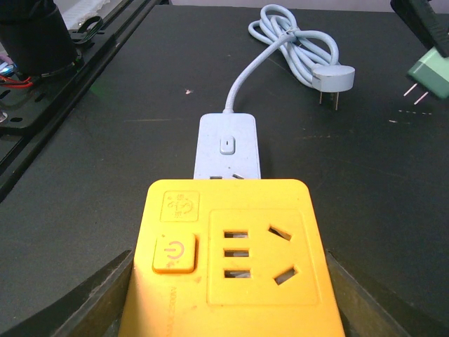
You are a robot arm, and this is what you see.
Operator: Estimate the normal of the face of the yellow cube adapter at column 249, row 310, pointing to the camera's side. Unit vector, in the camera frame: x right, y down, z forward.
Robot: [0.01, -0.64, -0.77]
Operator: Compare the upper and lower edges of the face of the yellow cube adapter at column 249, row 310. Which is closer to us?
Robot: Lower
